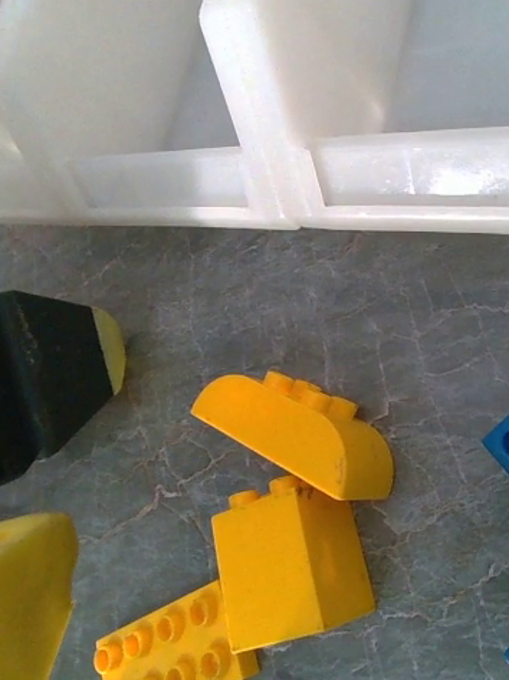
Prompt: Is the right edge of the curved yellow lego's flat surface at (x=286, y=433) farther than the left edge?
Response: nope

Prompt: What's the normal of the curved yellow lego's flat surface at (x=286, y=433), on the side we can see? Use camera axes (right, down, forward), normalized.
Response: x=-0.61, y=-0.25, z=-0.75

